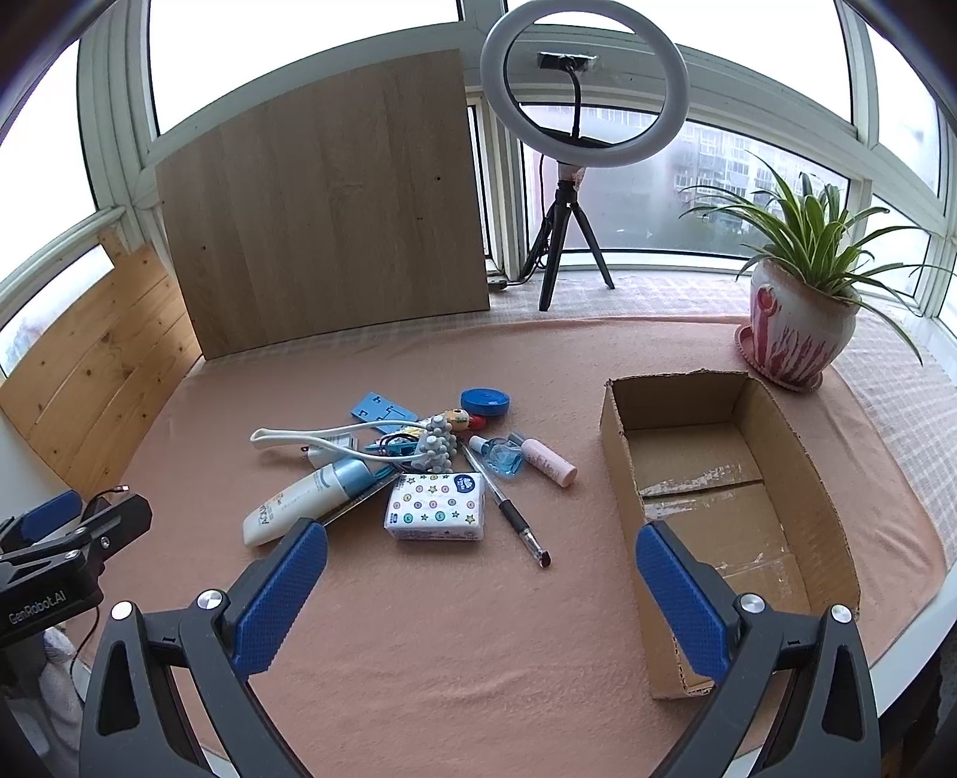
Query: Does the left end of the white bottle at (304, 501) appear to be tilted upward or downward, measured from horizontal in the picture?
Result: Downward.
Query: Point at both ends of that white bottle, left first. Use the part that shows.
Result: (241, 536) and (368, 465)
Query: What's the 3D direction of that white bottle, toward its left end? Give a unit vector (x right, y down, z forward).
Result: [-0.84, 0.44, -0.32]
